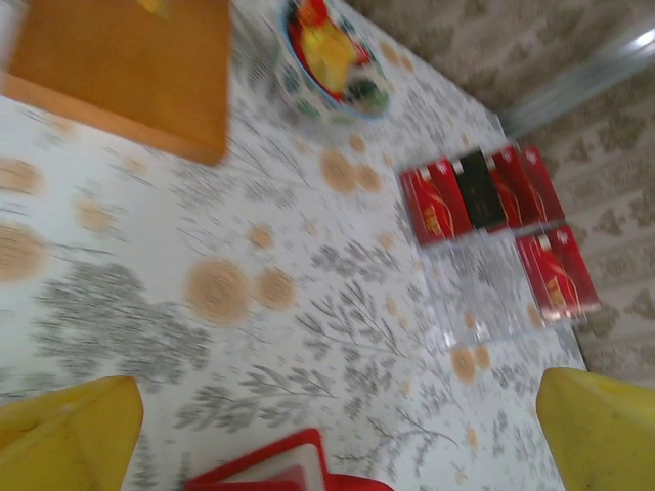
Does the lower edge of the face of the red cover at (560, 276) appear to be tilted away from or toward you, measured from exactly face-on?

Toward me

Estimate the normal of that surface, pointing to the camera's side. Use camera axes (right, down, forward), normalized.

[-0.20, -0.25, -0.95]

